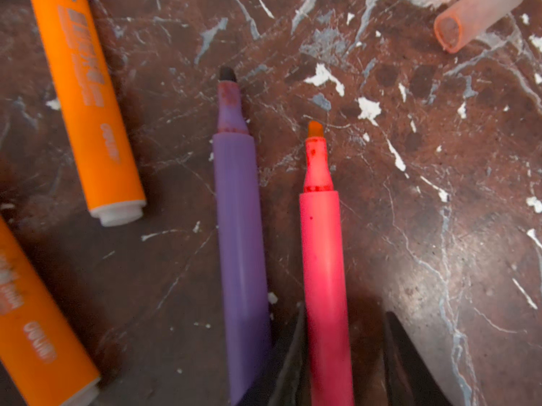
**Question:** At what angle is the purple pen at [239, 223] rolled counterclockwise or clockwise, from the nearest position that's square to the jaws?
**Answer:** counterclockwise by 6 deg

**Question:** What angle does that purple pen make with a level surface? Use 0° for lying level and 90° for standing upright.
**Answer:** 1 deg

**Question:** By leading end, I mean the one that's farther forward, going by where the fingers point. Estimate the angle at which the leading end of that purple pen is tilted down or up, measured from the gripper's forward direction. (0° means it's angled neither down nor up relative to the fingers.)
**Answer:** up by 60 deg

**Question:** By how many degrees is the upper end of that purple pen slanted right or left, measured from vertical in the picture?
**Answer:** left by 4 deg

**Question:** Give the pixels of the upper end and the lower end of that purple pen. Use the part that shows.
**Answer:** [229, 67] and [251, 398]

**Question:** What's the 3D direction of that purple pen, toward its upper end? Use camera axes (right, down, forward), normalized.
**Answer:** (-0.08, -1.00, 0.04)

